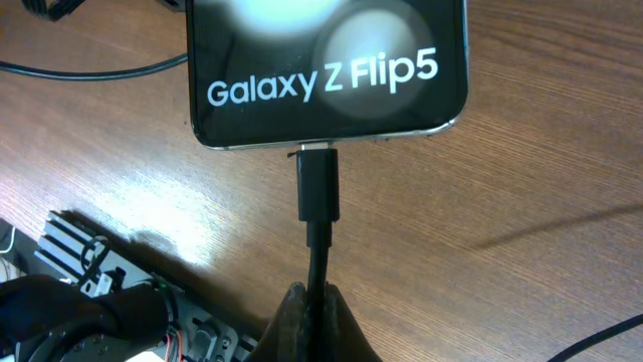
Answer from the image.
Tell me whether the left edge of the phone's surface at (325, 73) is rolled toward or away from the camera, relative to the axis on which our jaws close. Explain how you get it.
Normal (right, down, forward): [-0.23, 0.02, -0.97]
Line between the fingertips: [1.00, 0.01, 0.00]
Result: away from the camera

